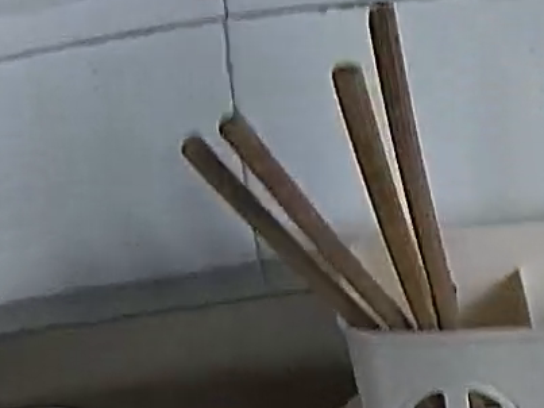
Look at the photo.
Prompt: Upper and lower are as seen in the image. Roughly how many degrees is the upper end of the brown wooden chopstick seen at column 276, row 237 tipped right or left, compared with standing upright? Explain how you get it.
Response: Ends: upper column 185, row 138; lower column 373, row 332
Axis, lower to upper (right, down, forward): x=-0.56, y=-0.57, z=-0.60
Up: x=-0.17, y=-0.88, z=-0.45
Result: Left by 27°

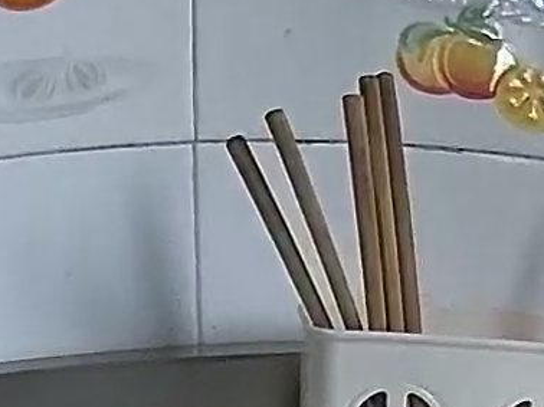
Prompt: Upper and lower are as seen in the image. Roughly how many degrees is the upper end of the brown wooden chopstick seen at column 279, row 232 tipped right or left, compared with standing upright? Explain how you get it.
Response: Ends: upper column 232, row 136; lower column 324, row 329
Axis, lower to upper (right, down, forward): x=-0.37, y=-0.83, z=-0.41
Up: x=0.00, y=-1.00, z=-0.07
Result: Left by 23°

